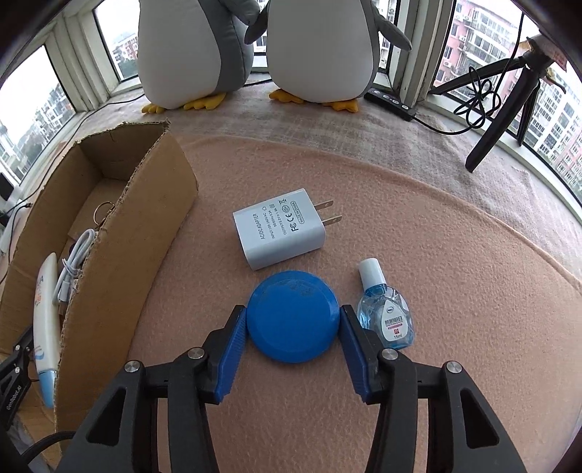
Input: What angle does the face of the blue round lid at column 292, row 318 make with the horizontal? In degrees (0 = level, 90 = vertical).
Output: 2 degrees
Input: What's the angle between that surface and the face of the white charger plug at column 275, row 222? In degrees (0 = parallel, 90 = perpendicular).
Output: 1 degree
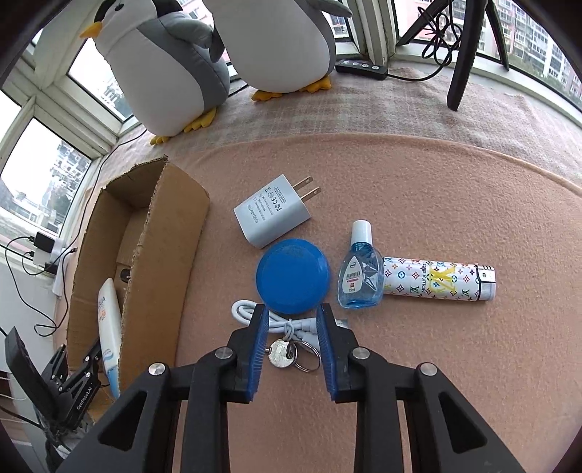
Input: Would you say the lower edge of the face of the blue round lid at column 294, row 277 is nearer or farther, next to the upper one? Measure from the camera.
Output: Nearer
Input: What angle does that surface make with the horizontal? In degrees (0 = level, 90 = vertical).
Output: 2 degrees
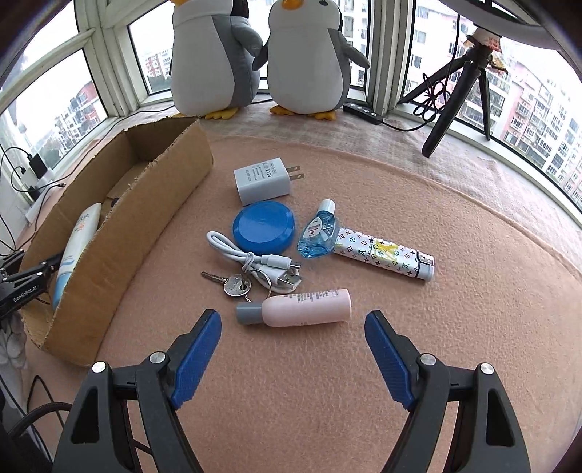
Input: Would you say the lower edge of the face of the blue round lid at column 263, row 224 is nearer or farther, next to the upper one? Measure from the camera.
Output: Nearer
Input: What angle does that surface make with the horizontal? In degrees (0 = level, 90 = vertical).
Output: 1 degree
